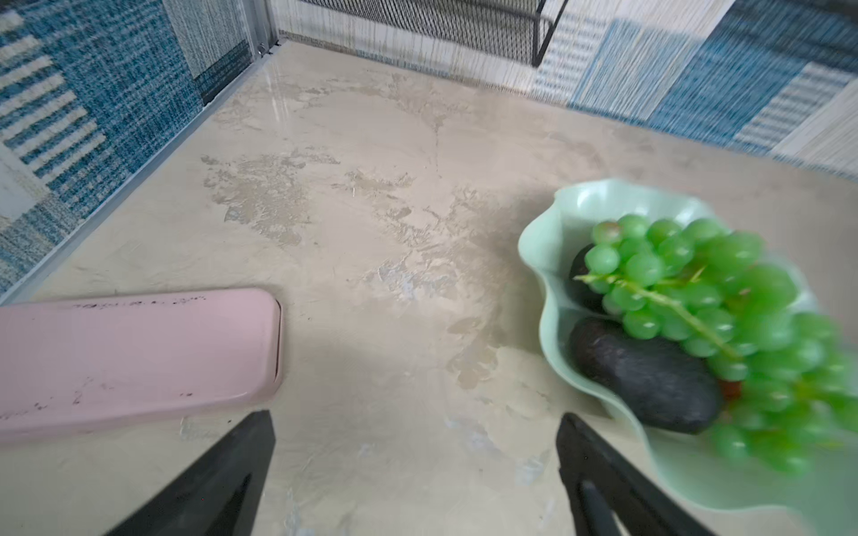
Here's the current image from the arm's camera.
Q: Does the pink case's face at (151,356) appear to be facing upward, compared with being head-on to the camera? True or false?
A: True
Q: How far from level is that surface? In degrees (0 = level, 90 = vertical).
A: 2 deg
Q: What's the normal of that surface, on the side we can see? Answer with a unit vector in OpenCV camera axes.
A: x=0.20, y=-0.53, z=-0.83
